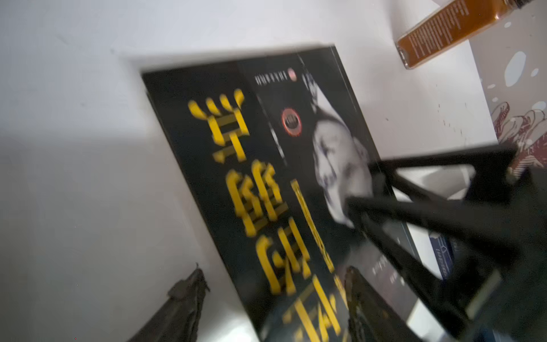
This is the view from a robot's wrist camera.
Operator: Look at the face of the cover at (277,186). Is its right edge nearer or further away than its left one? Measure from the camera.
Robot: further away
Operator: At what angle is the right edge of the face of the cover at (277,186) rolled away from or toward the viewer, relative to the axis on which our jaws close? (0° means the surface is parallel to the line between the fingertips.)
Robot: away by 28 degrees
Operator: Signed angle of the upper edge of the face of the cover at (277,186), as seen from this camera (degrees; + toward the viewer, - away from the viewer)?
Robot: -7
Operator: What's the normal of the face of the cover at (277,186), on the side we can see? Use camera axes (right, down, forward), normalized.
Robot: x=0.47, y=-0.18, z=-0.86
